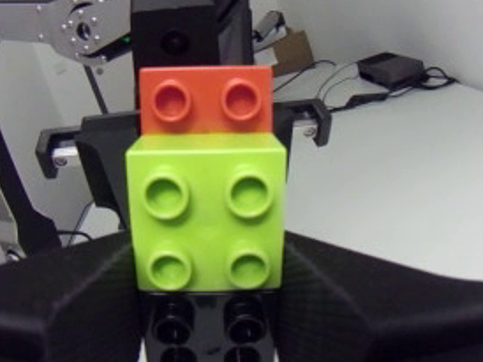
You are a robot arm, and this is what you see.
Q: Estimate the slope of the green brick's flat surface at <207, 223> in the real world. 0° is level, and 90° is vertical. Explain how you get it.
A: Normal (right, down, forward): (0.08, 0.23, -0.97)
Up: (-0.30, -0.86, -0.40)
Result: 80 degrees.
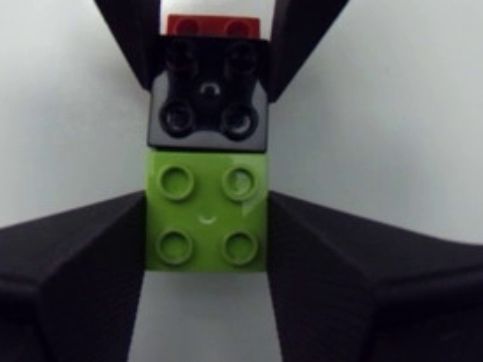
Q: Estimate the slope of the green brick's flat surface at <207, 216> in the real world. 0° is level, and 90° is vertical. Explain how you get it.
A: Normal (right, down, forward): (0.15, -0.04, -0.99)
Up: (0.14, -0.04, -0.99)
Result: 1 degree.
